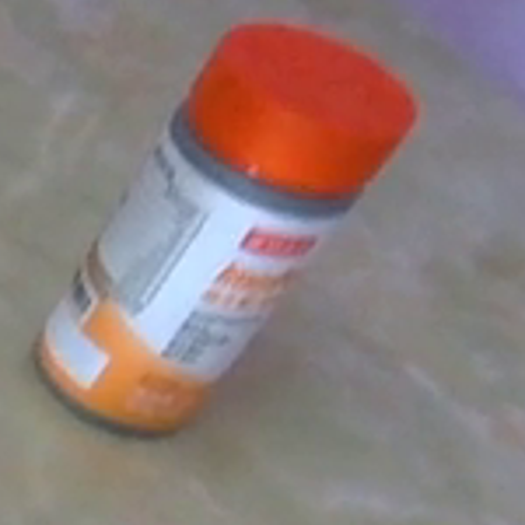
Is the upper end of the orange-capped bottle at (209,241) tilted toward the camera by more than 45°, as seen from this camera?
no

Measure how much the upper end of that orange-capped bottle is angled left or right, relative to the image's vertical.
34° right

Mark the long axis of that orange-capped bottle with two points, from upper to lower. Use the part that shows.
(343,42) and (91,417)

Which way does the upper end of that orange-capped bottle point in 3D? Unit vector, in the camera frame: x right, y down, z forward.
[0.47, -0.77, -0.43]

